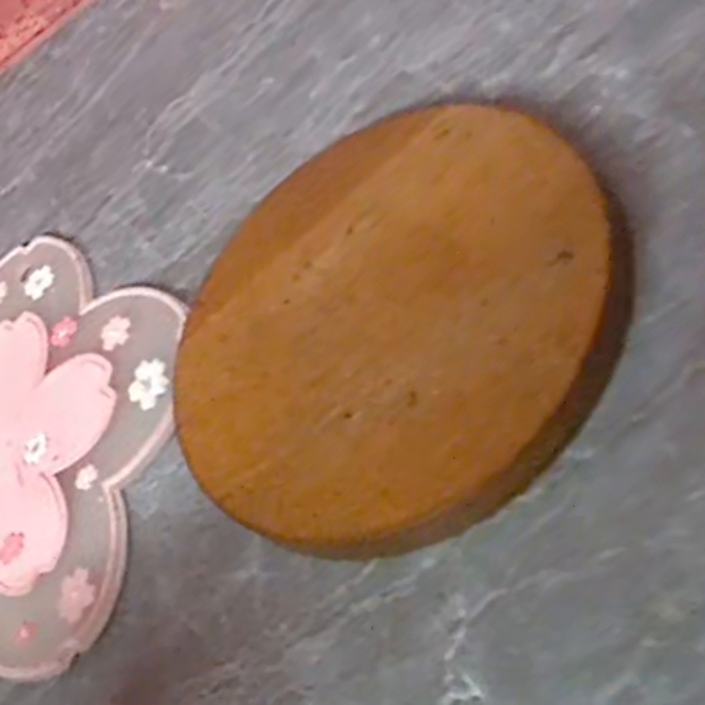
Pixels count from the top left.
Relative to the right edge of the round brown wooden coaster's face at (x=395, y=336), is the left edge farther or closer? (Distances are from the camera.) Farther
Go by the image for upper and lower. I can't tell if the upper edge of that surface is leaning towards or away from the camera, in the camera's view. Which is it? Away
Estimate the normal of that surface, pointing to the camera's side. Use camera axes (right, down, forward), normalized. x=-0.52, y=-0.42, z=-0.75
